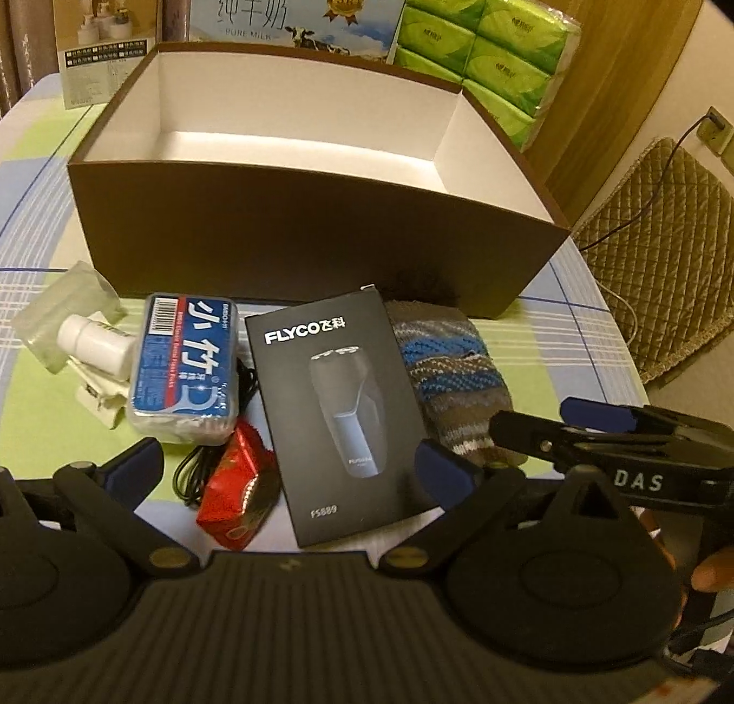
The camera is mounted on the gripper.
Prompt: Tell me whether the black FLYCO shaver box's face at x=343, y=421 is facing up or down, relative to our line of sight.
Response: Up.

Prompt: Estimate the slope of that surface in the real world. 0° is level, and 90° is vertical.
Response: 11°.

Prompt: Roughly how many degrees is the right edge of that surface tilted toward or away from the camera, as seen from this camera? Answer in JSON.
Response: {"direction": "away", "degrees": 7}

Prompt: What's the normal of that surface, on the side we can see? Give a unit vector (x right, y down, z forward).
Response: x=0.18, y=-0.38, z=-0.91

